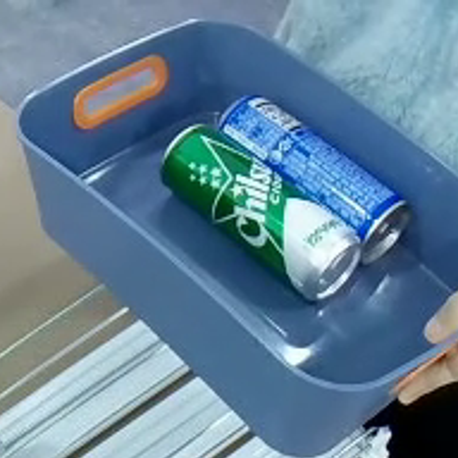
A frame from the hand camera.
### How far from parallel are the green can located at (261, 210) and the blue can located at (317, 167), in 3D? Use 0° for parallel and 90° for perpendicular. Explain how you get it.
Ends: right (349, 280); left (170, 144)
Axis, left to right (right, down, forward): x=0.71, y=0.56, z=-0.42
Other ends: right (400, 235); left (231, 104)
Other axis, left to right: x=0.68, y=0.58, z=-0.44
Result: 2 degrees

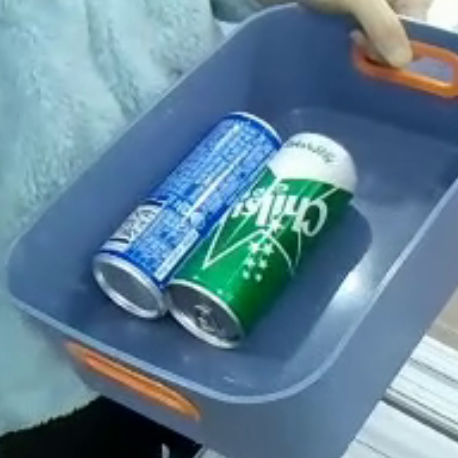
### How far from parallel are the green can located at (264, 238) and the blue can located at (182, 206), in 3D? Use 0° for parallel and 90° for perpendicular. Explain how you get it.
Ends: upper (342, 147); lower (189, 331)
Axis, lower to upper (right, down, forward): x=0.56, y=-0.68, z=0.48
Other ends: upper (262, 120); lower (105, 295)
Other axis, lower to upper: x=0.56, y=-0.67, z=0.49
Result: 1 degree

